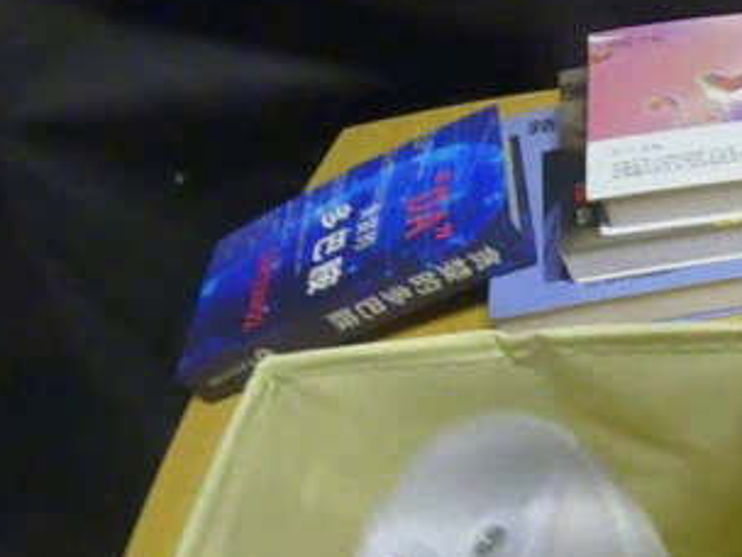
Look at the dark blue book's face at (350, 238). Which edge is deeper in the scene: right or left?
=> Left.
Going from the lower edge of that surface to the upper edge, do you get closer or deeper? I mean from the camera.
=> Deeper.
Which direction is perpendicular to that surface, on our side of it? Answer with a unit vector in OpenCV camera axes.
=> (-0.59, -0.60, -0.54)
